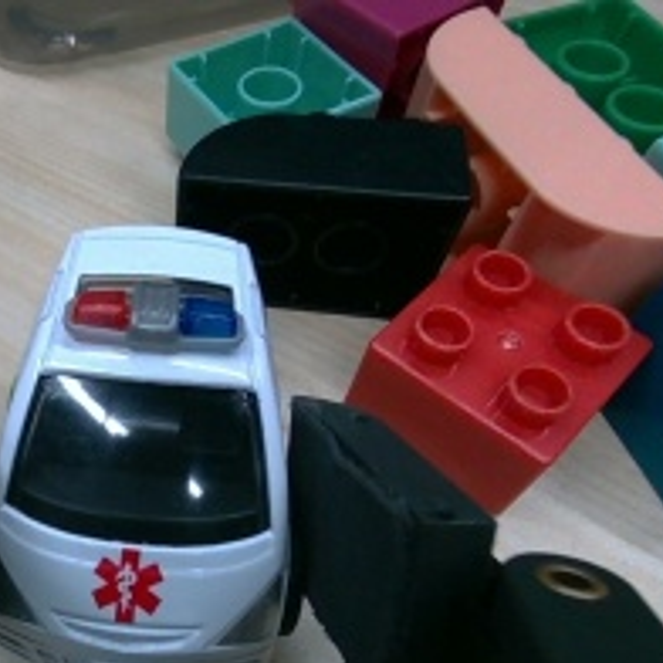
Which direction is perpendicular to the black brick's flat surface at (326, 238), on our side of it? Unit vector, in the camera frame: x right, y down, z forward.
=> [-0.01, 0.81, -0.59]
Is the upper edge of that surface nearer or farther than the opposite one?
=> Nearer
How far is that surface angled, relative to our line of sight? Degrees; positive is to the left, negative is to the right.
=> 0
